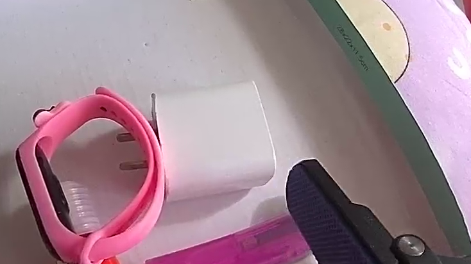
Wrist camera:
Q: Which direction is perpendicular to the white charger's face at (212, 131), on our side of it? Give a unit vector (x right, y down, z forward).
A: x=0.19, y=-0.36, z=-0.91
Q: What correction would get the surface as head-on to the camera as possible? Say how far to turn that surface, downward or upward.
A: turn it 22° downward
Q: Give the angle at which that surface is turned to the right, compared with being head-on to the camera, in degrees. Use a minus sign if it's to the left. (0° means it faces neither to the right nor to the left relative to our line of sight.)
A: 9
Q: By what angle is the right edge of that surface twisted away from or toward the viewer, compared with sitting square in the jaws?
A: 4° toward the viewer
